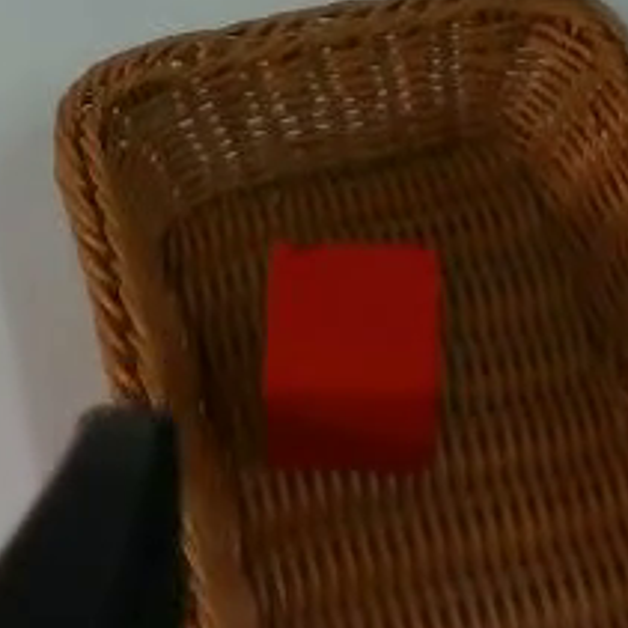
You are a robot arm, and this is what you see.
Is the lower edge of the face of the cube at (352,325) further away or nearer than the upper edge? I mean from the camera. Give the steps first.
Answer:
Normal (right, down, forward): x=0.02, y=-0.50, z=-0.87
Result: Nearer.
